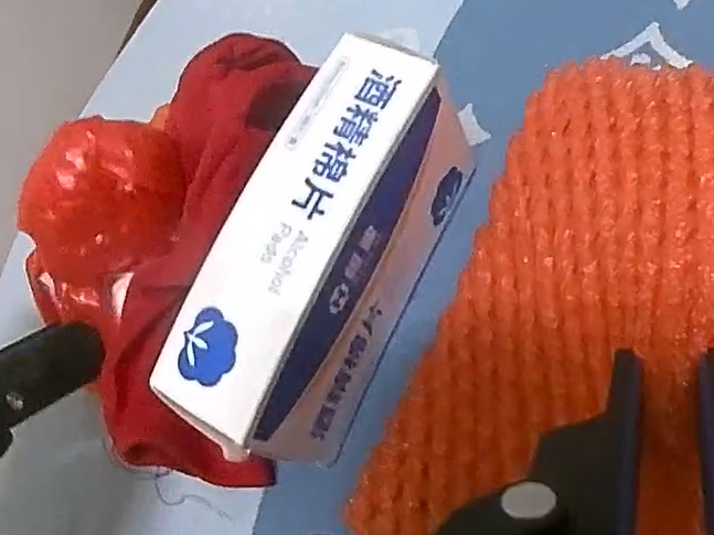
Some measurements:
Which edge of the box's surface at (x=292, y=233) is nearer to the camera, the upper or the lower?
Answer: the lower edge
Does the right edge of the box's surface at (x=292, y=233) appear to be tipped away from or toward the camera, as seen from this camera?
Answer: toward the camera
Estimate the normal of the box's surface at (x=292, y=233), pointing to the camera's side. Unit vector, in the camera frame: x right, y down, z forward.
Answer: (-0.33, -0.31, -0.89)
